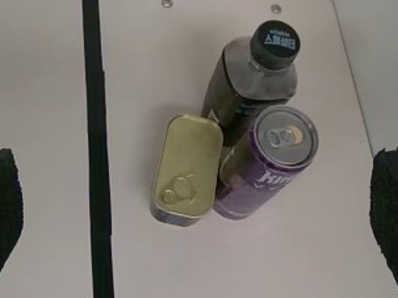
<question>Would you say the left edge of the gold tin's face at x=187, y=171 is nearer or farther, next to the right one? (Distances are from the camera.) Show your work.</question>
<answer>Normal (right, down, forward): x=0.18, y=-0.35, z=-0.92
Result: Nearer</answer>
